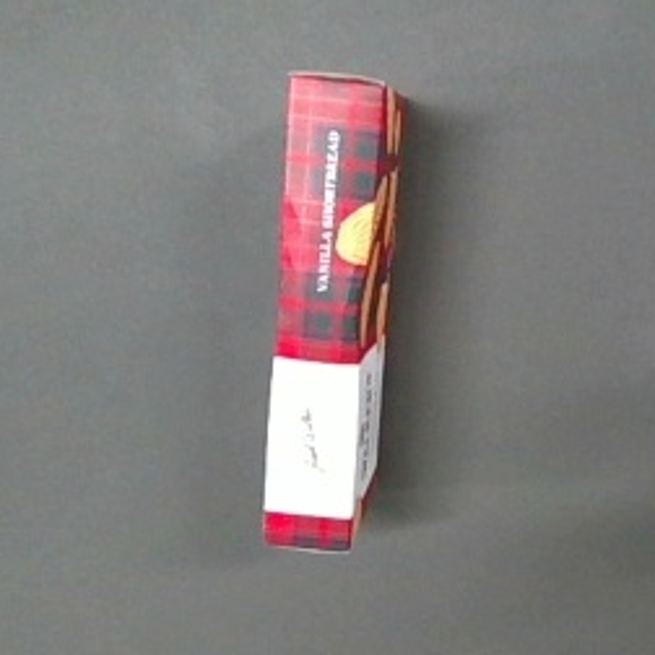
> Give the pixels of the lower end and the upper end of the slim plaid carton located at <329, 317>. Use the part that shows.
<310, 548> and <350, 76>
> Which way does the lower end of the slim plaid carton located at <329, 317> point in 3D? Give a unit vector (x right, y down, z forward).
[-0.09, 0.99, 0.14]
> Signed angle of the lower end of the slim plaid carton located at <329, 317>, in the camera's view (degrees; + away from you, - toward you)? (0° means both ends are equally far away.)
8
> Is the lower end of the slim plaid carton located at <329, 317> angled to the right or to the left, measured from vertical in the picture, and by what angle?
5 degrees left.
